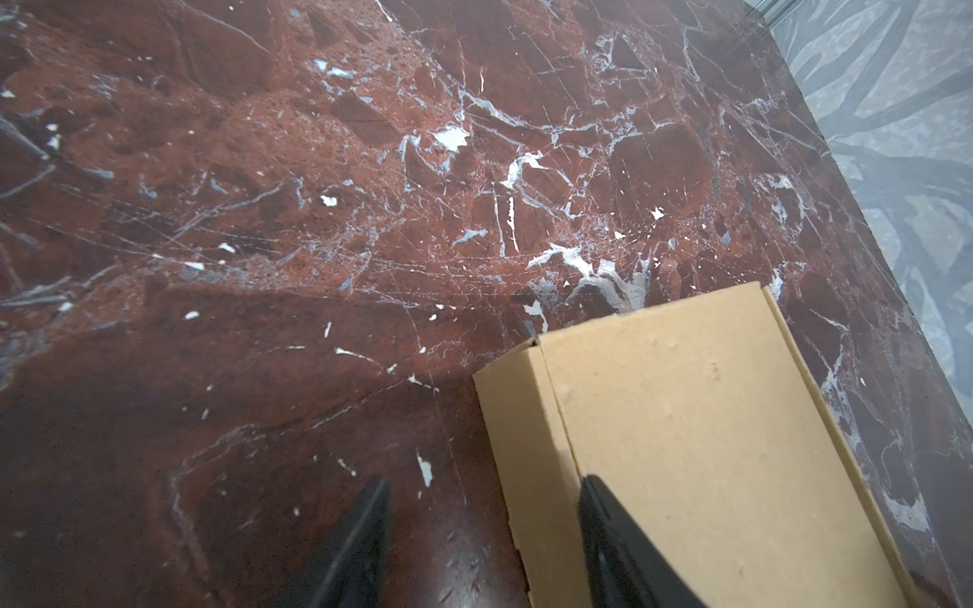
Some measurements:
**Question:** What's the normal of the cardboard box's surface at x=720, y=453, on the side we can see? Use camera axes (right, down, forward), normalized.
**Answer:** [0.41, -0.29, -0.86]

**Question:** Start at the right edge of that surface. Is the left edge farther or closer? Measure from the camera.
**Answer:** closer

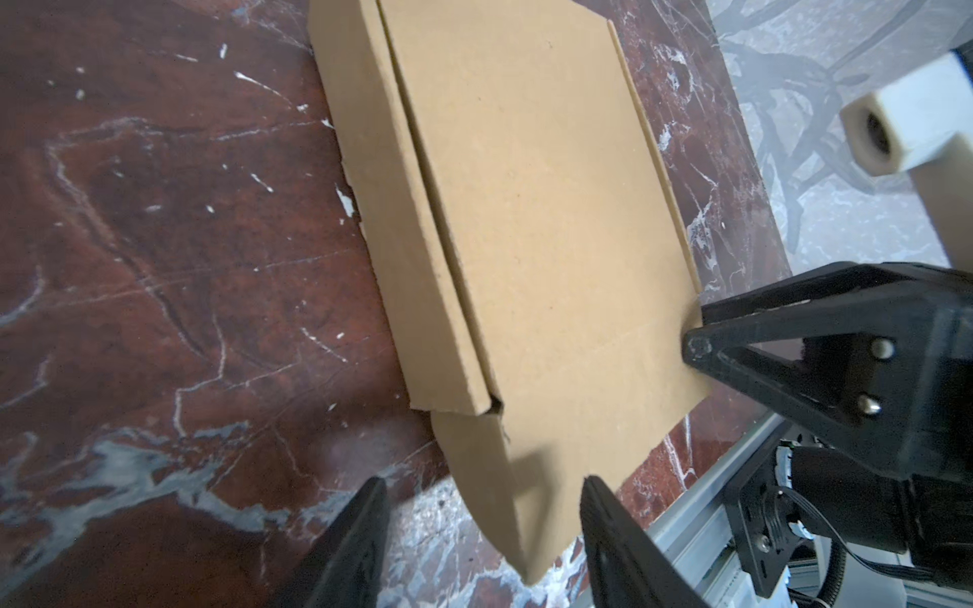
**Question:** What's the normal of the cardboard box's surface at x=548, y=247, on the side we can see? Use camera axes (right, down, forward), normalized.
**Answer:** [0.57, -0.21, -0.80]

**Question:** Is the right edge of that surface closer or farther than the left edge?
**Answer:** farther

